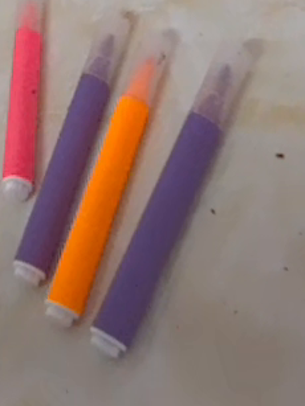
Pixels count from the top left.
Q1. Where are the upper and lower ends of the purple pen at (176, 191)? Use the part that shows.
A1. (245, 34) and (104, 353)

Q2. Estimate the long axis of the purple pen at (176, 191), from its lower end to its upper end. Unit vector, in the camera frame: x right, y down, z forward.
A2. [0.43, -0.86, 0.27]

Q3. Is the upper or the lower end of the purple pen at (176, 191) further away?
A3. Upper.

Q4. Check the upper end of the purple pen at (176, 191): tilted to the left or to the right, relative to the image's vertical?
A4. Right.

